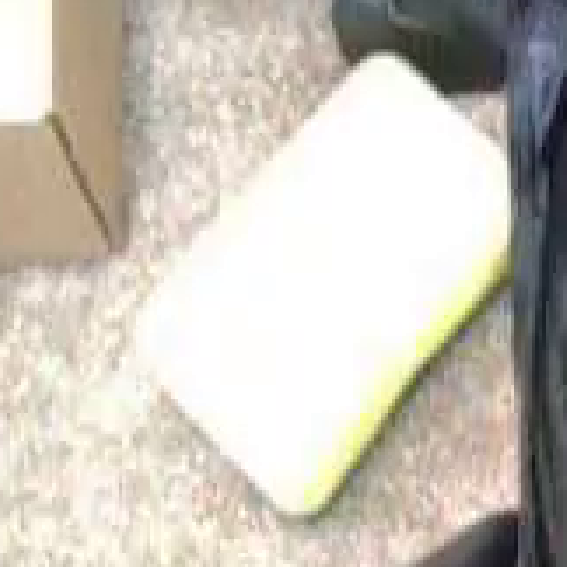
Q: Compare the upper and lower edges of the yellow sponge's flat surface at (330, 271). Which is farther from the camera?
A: Upper.
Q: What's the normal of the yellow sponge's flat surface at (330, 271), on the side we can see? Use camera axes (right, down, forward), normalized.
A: (-0.15, -0.41, -0.90)
